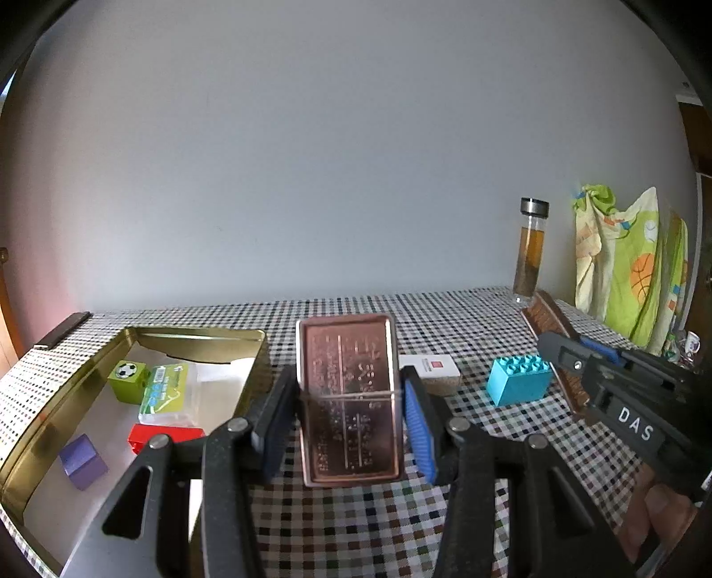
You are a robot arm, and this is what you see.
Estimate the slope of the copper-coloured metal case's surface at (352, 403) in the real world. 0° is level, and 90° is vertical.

51 deg.

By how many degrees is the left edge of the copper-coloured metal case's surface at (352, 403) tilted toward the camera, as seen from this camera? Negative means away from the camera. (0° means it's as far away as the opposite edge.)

0

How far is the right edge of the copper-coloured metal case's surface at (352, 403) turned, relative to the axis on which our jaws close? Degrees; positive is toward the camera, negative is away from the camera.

1

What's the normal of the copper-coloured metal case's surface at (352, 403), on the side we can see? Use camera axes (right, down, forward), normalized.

x=0.02, y=-0.34, z=-0.94

